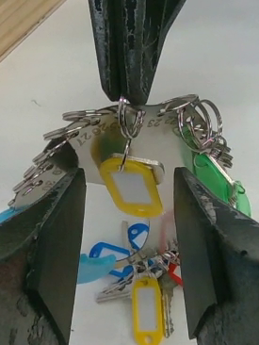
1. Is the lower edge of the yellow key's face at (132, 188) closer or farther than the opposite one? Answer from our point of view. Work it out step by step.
Normal (right, down, forward): [-0.13, 0.82, -0.56]
Result: farther
